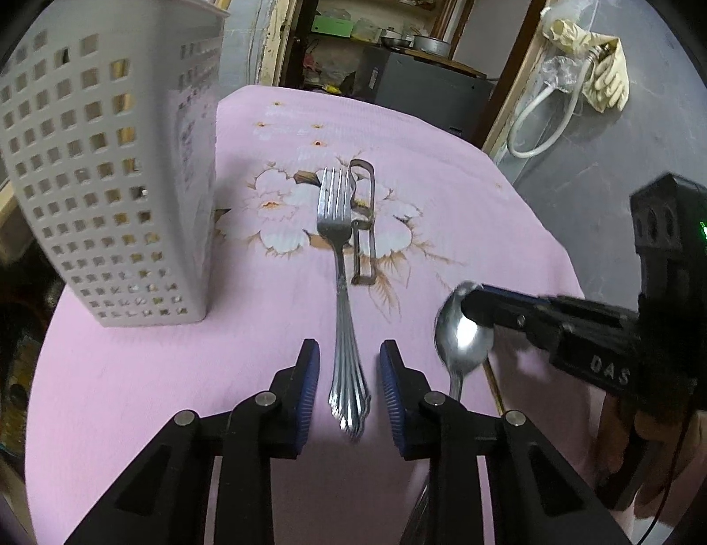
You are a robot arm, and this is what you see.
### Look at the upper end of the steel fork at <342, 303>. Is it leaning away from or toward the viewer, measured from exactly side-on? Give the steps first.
Ends: upper <331, 168>; lower <354, 439>
Axis, lower to upper (right, down, forward): x=-0.09, y=-0.78, z=0.62
Result: away

